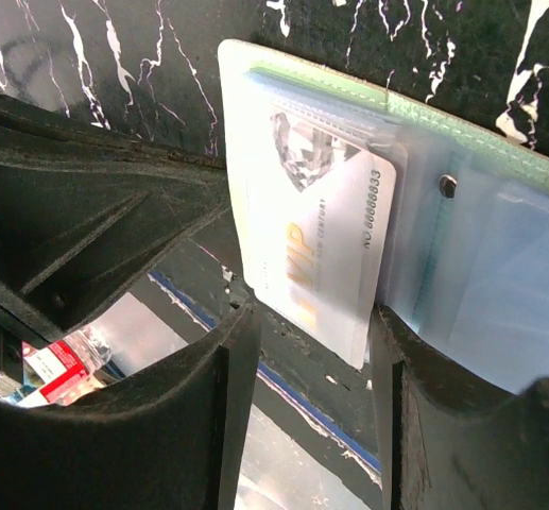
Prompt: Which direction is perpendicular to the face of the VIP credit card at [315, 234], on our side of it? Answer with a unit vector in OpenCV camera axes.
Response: (-0.69, 0.51, -0.51)

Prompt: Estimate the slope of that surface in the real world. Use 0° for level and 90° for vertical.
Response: 1°

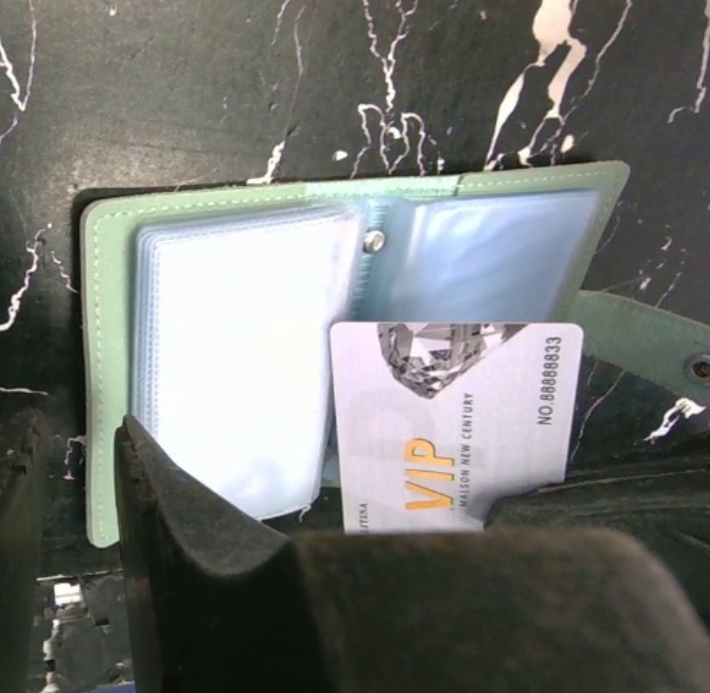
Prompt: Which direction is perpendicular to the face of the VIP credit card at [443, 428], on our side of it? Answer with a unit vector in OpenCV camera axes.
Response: (-0.16, 0.47, -0.87)

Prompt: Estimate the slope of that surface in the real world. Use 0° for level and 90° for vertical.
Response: 44°

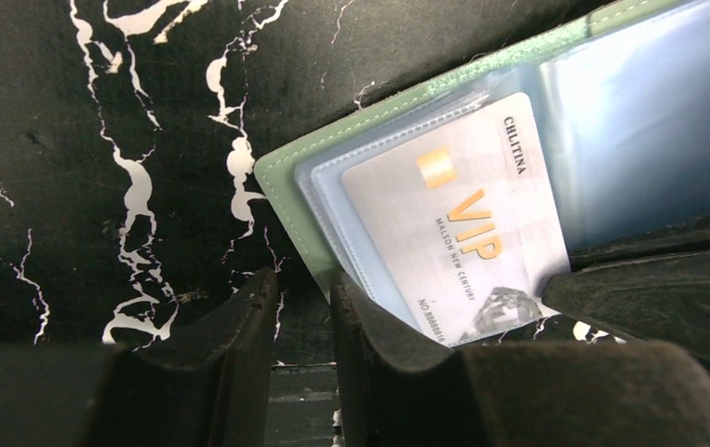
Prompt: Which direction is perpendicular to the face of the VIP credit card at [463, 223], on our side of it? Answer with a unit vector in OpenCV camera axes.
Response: (0.07, 0.53, -0.85)

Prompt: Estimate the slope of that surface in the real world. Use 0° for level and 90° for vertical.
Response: 10°

